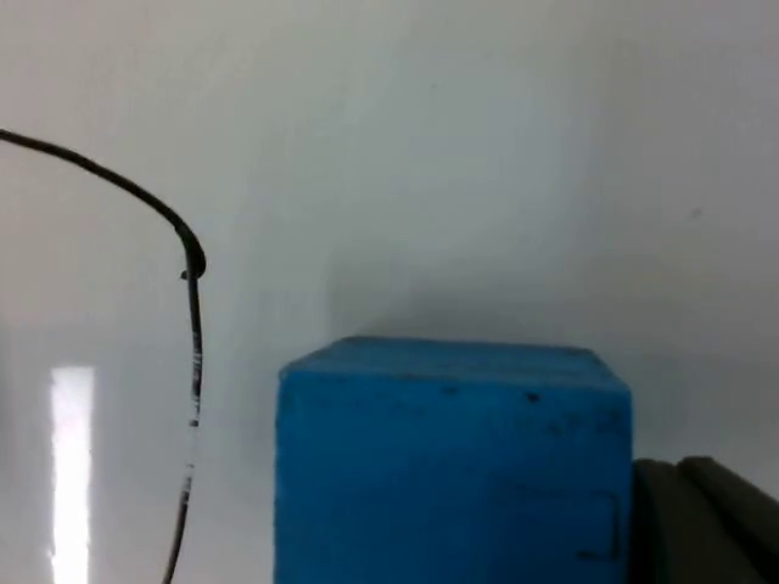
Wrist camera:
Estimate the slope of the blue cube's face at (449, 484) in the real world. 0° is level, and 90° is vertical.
2°
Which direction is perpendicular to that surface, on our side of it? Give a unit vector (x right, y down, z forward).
[-0.18, -0.03, -0.98]
